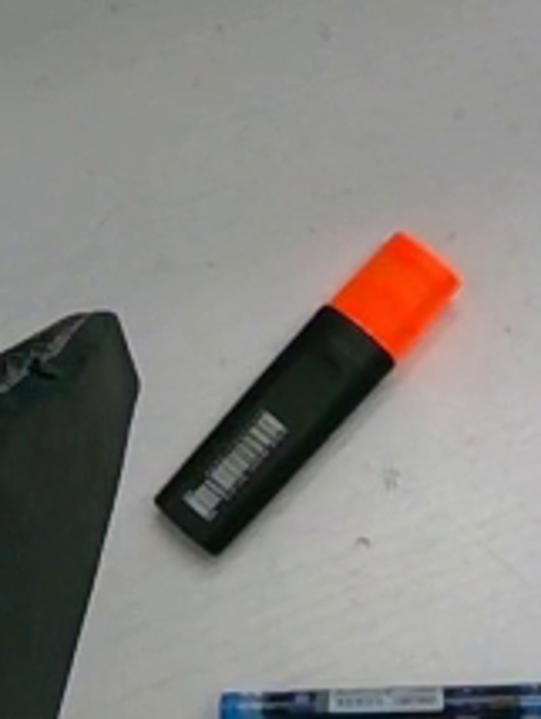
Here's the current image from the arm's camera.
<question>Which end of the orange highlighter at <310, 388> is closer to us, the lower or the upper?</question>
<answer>Lower</answer>
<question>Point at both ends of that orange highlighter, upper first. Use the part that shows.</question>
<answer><435, 255> and <179, 529></answer>
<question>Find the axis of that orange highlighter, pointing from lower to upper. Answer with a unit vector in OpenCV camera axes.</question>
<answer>x=0.68, y=-0.71, z=0.19</answer>
